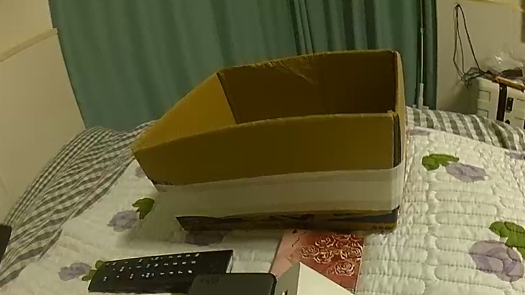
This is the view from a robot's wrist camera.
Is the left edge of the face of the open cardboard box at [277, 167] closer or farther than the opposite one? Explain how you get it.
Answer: Normal (right, down, forward): [-0.28, 0.52, -0.81]
Result: farther
